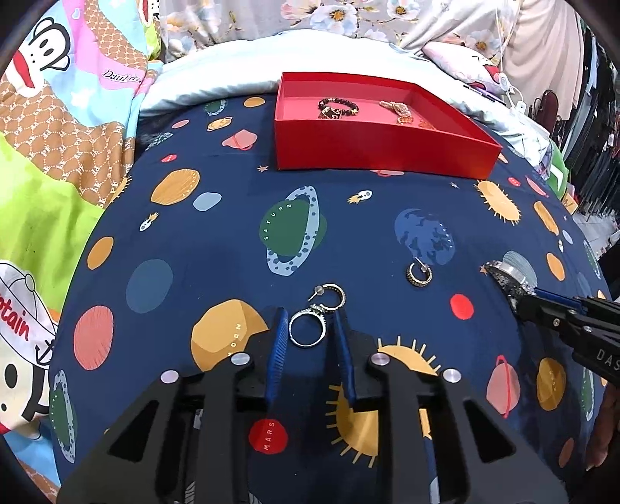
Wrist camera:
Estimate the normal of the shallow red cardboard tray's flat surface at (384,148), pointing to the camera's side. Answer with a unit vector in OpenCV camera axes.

(0.08, 0.81, -0.58)

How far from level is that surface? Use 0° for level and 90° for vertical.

90 degrees.

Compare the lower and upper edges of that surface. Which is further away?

Lower.

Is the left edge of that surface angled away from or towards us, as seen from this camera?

Towards.

